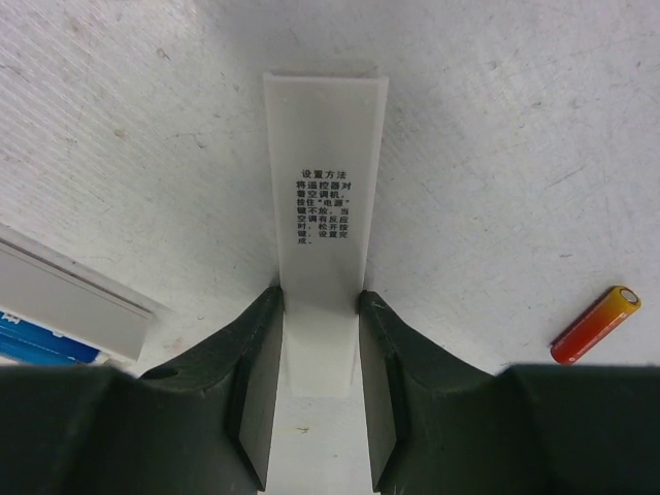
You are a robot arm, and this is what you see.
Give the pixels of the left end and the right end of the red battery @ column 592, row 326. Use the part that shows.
column 554, row 360 and column 632, row 290
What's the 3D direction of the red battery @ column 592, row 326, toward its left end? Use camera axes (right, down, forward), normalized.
[-0.24, 0.72, 0.66]
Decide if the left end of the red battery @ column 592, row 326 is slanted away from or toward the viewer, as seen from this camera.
away from the viewer
